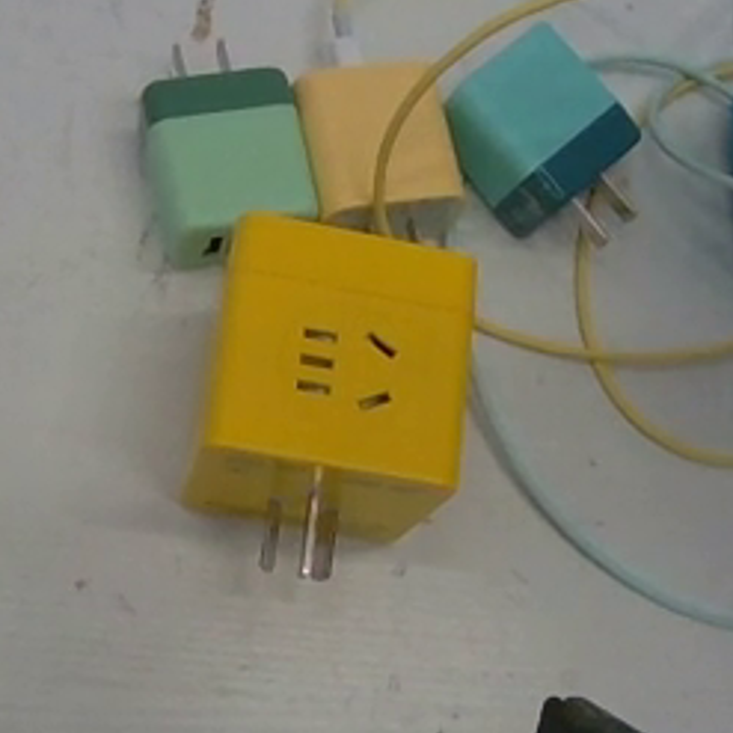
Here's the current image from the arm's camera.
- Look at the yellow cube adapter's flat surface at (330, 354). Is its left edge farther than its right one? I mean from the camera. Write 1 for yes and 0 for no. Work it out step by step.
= Normal (right, down, forward): x=0.24, y=-0.33, z=-0.91
Result: 0
